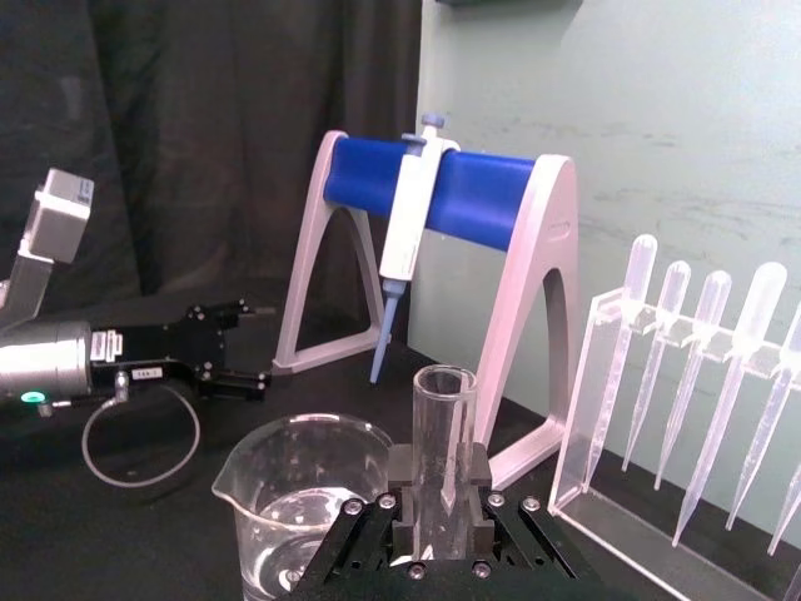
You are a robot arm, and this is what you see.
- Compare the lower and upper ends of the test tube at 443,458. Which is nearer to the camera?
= Upper.
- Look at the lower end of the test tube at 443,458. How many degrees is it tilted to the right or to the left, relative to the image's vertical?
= Left by 2 degrees.
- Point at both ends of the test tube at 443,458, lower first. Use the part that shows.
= 439,560 and 447,366
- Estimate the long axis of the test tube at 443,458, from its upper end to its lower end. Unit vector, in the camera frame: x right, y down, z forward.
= [-0.01, 0.97, 0.25]
